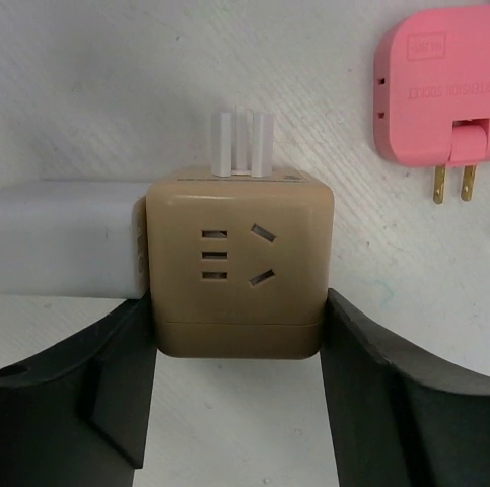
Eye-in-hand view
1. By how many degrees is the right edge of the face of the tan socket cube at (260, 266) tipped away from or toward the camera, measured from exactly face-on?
3° away
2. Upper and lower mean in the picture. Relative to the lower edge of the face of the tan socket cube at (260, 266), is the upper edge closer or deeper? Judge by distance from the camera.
closer
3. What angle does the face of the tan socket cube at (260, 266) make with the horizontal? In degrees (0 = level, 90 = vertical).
2°
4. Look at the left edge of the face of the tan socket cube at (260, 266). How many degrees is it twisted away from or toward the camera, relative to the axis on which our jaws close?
1° toward
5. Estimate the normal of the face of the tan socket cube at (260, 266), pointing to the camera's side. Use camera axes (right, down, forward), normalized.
[0.02, 0.27, -0.96]
